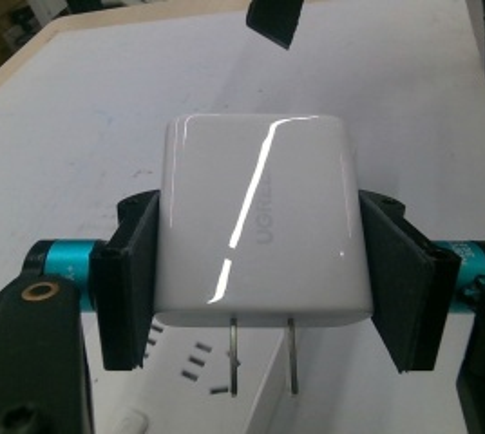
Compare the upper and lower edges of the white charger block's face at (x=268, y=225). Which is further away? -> upper
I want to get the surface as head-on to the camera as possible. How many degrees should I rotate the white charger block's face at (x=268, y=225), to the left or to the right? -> turn it 4 deg left
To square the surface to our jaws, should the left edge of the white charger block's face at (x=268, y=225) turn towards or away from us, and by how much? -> turn it 3 deg towards us
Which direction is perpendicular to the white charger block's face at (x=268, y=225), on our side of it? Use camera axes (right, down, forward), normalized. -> [0.00, -0.40, -0.92]
